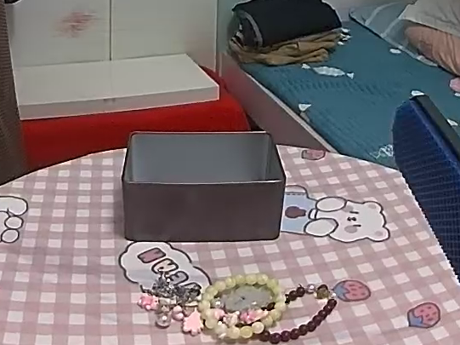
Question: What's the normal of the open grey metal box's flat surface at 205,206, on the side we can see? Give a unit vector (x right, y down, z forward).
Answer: x=0.08, y=0.53, z=-0.84

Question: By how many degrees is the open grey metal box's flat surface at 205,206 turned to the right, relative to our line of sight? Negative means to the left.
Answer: 3

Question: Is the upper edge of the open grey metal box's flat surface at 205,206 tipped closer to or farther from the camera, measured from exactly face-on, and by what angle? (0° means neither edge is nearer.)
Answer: 36 degrees closer

